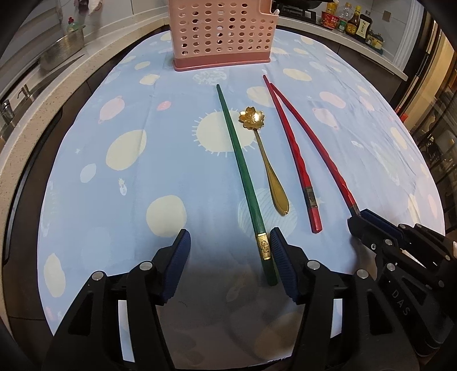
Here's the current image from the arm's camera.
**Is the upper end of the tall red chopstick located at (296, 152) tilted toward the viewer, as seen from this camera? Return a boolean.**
false

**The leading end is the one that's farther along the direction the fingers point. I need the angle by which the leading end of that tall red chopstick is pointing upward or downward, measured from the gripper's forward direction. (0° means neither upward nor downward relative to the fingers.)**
up by 46 degrees

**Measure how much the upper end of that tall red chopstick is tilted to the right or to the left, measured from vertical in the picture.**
left by 19 degrees

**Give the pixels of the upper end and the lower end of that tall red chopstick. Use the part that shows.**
(263, 75) and (317, 232)

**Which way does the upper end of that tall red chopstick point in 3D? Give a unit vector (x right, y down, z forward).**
x=-0.06, y=-0.88, z=0.47

